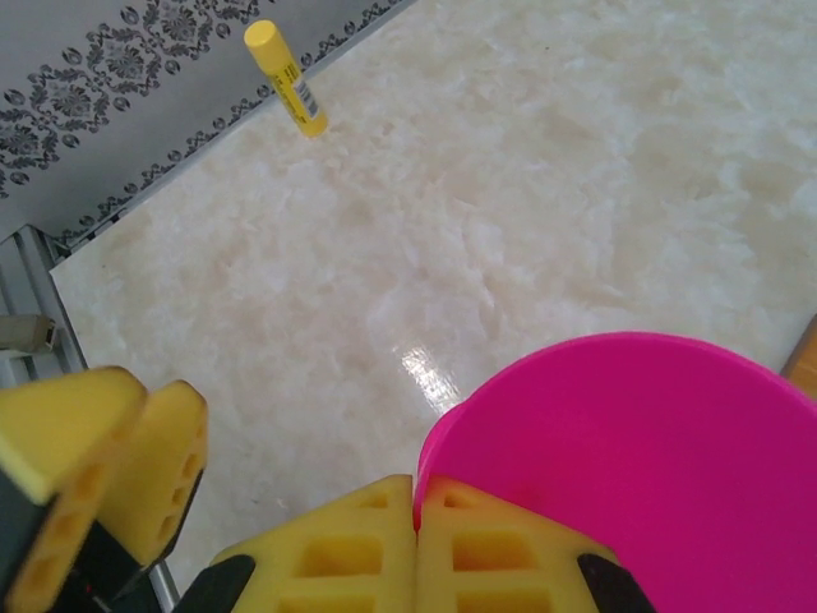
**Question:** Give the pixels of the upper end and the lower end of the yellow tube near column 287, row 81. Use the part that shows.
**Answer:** column 253, row 23 and column 318, row 134

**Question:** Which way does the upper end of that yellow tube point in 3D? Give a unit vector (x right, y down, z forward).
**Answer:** x=-0.23, y=-0.37, z=-0.90

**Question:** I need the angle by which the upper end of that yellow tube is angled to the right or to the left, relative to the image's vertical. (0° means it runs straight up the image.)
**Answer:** Left by 30°

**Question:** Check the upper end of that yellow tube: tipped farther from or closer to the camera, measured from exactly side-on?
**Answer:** Closer

